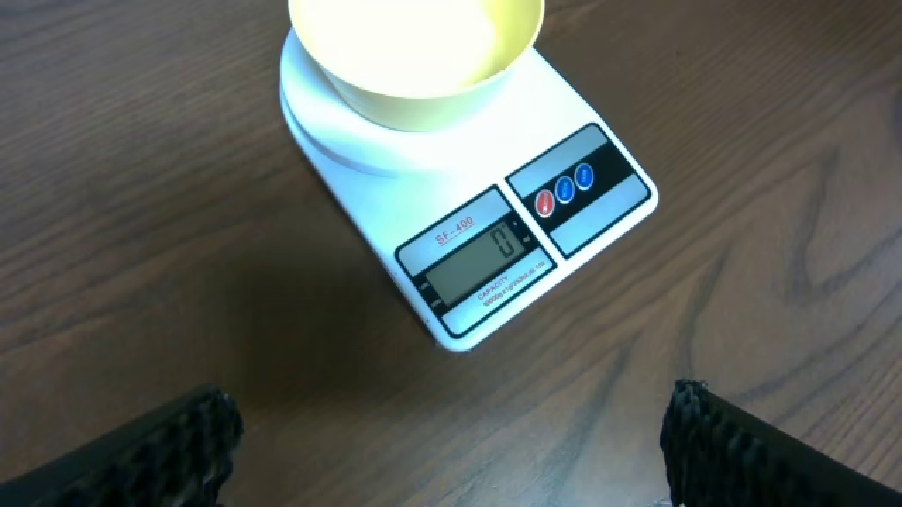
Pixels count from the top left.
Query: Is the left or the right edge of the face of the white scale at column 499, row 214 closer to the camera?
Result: Left.
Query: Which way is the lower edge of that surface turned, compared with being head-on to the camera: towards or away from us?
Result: Towards.
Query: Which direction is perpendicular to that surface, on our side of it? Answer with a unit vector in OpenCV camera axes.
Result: [0.10, -0.26, -0.96]
